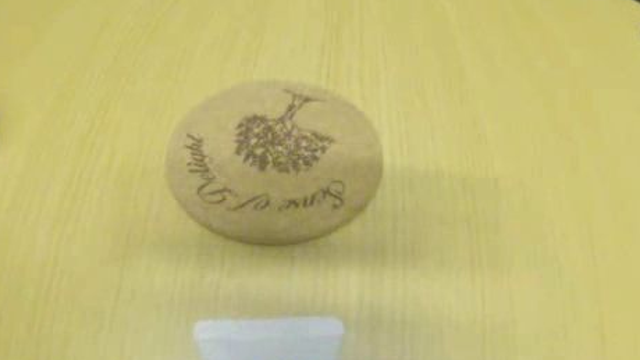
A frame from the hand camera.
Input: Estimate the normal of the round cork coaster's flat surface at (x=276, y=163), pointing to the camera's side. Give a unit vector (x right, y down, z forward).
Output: x=0.10, y=-0.55, z=-0.83
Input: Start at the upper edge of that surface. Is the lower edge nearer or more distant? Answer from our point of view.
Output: nearer
